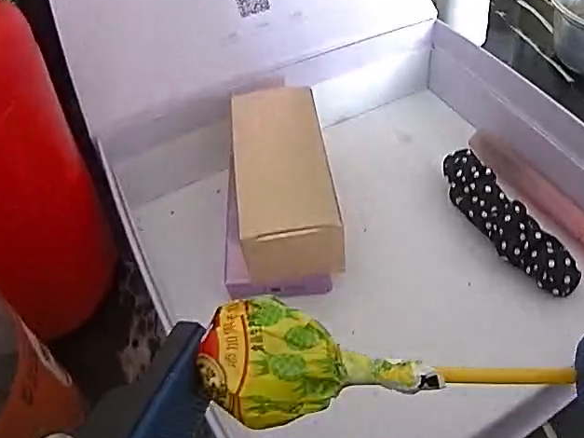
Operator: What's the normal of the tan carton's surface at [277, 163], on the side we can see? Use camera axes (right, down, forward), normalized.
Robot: (-0.08, -0.65, -0.76)
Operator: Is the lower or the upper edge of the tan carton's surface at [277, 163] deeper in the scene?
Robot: Upper.
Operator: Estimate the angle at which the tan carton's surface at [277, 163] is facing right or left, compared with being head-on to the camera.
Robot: 7° left.
